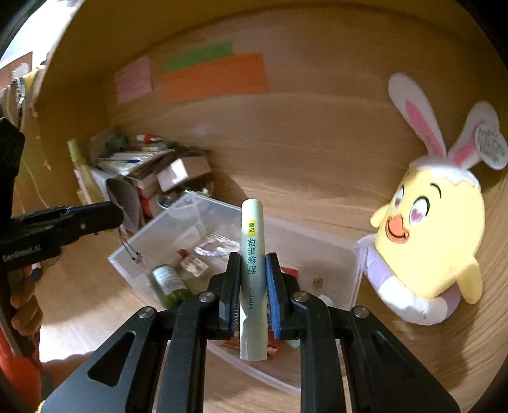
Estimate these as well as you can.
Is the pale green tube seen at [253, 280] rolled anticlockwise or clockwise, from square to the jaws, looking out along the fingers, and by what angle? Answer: anticlockwise by 2 degrees
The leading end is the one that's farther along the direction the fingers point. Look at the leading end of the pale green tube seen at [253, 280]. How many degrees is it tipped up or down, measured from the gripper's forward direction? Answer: up by 47 degrees
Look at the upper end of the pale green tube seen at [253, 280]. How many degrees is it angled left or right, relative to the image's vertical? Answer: left by 2 degrees
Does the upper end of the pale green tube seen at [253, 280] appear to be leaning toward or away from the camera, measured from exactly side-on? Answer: away
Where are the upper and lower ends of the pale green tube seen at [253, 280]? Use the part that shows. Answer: [251, 198] and [256, 361]
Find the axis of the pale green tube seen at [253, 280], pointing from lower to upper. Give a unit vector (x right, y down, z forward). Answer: (-0.03, -0.87, 0.49)
